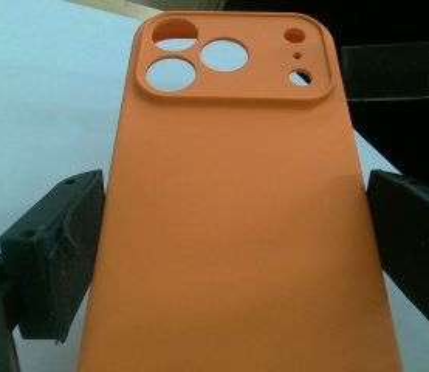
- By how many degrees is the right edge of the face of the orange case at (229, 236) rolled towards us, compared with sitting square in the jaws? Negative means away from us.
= -1
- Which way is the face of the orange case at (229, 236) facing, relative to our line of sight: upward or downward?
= upward
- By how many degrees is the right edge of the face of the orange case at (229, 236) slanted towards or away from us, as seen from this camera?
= 6 degrees away from us
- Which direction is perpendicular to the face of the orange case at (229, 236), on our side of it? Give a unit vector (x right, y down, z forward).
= x=0.05, y=-0.38, z=-0.92
